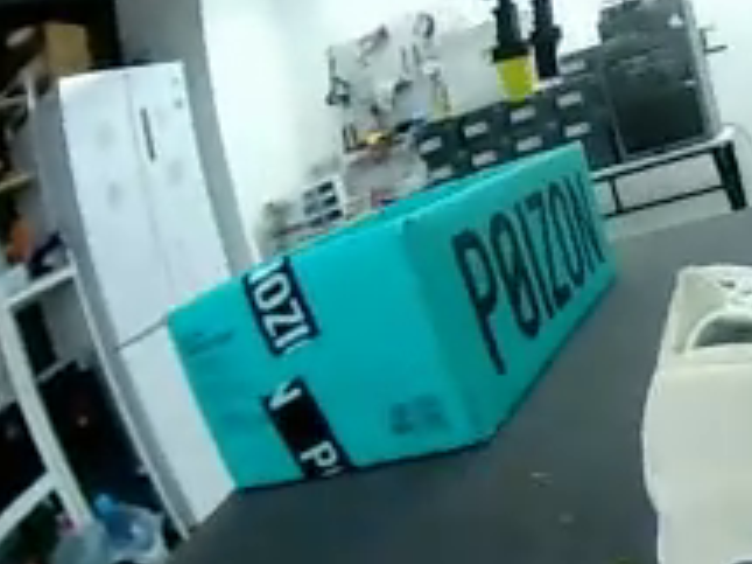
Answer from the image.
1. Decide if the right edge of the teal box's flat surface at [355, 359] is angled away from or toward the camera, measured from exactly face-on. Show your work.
Normal (right, down, forward): (-0.50, 0.30, -0.81)
Result: toward
